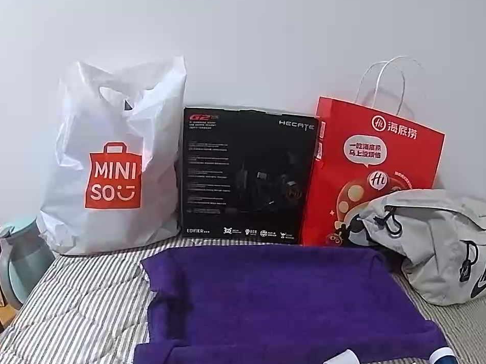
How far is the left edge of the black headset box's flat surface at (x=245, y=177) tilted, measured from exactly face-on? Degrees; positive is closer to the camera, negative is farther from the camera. 2
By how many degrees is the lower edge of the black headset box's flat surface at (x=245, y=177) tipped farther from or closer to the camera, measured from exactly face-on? Farther by 15 degrees.
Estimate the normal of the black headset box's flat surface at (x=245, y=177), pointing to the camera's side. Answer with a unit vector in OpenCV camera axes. [0.02, 0.27, -0.96]
